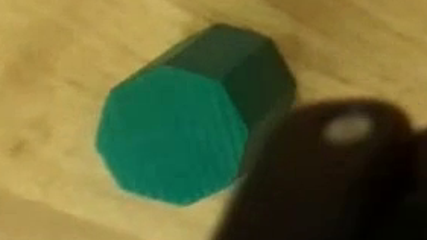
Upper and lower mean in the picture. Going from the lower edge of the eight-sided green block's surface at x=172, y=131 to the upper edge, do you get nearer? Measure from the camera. Yes
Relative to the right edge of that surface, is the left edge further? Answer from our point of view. Yes
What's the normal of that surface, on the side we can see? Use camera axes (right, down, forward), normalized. x=-0.36, y=0.36, z=-0.86
